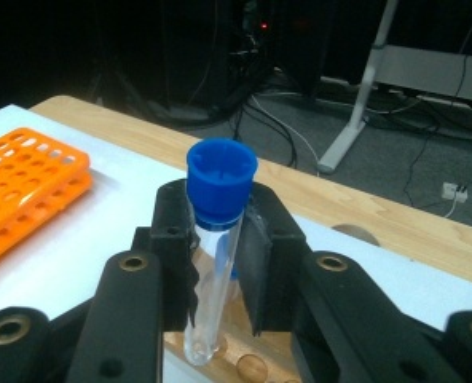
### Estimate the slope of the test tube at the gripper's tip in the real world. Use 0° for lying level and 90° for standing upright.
87 deg

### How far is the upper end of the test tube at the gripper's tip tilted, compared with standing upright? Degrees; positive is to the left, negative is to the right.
-2

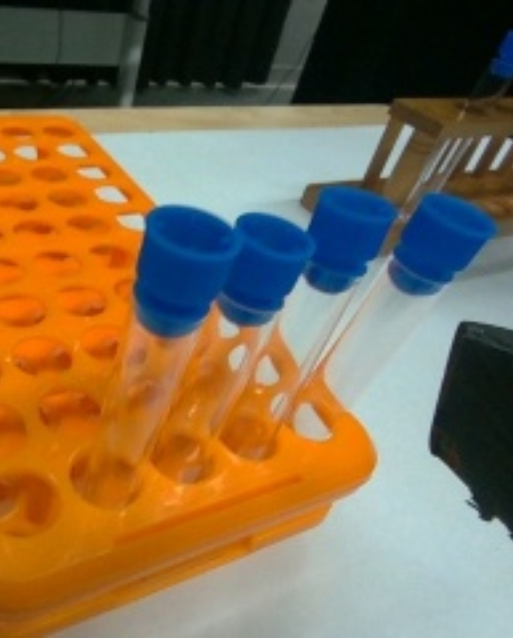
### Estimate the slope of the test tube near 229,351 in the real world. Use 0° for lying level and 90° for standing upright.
85 deg

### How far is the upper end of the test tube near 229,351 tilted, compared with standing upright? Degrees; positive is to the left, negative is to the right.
-2

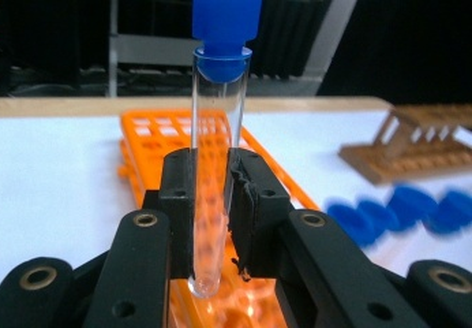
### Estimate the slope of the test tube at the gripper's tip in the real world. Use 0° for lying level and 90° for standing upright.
77 deg

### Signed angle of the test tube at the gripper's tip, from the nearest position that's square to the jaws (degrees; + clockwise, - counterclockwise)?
1

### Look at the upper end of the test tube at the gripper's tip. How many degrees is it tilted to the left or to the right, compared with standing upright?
10 deg to the left

